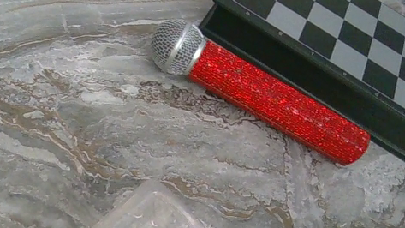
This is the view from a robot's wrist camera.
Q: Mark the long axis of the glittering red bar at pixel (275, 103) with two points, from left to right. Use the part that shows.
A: (197, 58) and (363, 153)
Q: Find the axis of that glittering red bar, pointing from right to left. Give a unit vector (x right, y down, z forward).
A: x=-0.86, y=-0.49, z=-0.15
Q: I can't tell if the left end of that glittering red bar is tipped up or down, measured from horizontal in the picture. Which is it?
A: up
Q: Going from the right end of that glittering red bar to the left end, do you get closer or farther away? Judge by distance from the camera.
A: closer
